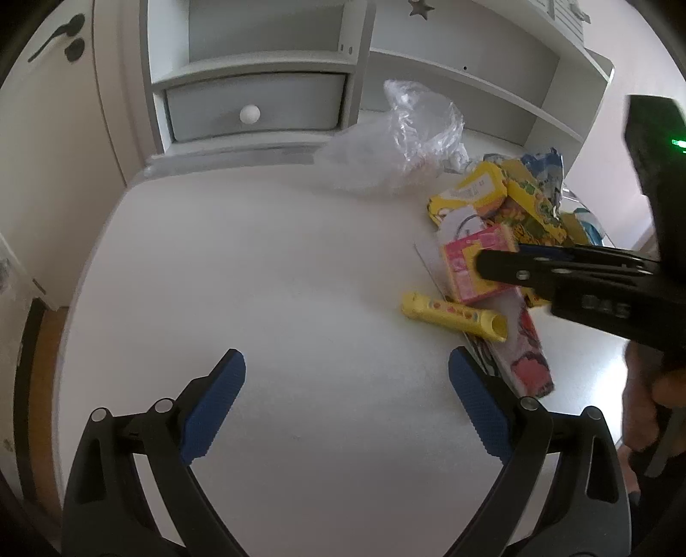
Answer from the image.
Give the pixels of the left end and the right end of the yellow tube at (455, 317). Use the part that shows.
(401, 301) and (508, 332)

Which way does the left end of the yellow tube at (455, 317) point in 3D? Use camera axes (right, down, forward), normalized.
[-0.93, -0.27, 0.26]

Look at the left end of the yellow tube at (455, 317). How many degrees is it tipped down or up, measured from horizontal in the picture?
up by 16 degrees

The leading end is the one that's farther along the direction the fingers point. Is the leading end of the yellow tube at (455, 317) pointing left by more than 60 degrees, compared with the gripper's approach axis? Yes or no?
yes

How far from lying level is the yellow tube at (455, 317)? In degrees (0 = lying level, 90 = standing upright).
10 degrees

